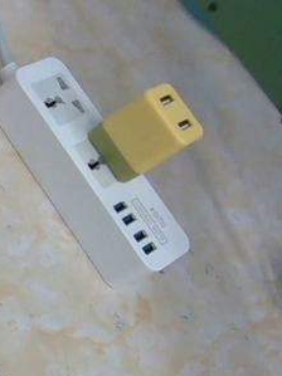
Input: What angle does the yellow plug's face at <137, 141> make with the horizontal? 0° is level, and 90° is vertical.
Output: 89°
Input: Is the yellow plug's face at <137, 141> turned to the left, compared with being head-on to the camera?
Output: yes
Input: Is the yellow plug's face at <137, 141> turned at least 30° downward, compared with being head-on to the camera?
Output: no
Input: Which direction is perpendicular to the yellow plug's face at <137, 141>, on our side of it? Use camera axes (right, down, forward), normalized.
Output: x=-0.46, y=0.30, z=-0.84
